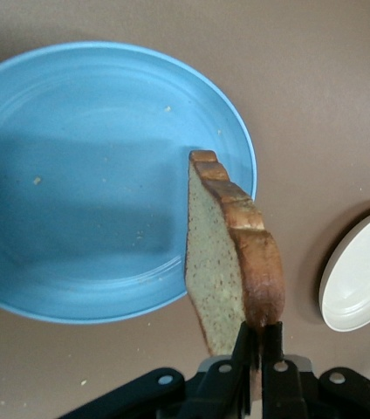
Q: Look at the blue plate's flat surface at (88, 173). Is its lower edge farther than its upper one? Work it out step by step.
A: Normal (right, down, forward): x=0.35, y=0.43, z=-0.83
Result: Yes.
